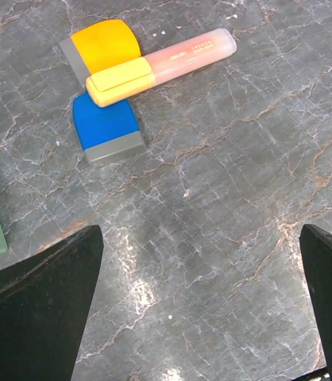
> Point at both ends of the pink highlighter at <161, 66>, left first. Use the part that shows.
<89, 95> and <234, 37>
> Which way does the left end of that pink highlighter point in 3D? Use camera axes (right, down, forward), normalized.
(-0.85, 0.47, -0.23)
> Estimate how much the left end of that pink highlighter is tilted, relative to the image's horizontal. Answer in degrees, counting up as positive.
-22
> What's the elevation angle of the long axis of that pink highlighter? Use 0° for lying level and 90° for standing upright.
14°.
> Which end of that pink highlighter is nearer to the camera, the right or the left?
Left.
